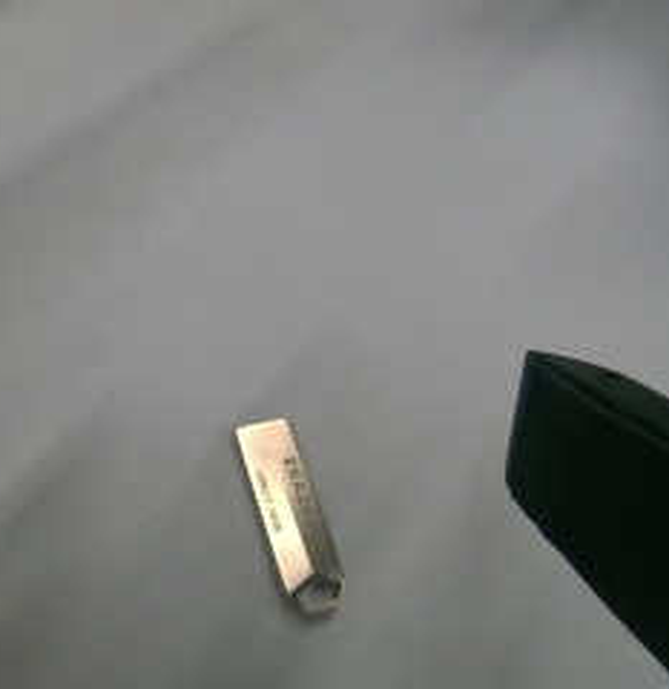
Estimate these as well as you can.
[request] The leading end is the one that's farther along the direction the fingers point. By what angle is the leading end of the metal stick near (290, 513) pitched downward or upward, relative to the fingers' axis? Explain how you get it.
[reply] Ends: upper (257, 421); lower (327, 614)
Axis, lower to upper (right, down, forward): (-0.37, -0.84, 0.39)
Fingers: (-0.24, -0.30, 0.92)
Result: Up by 43 degrees
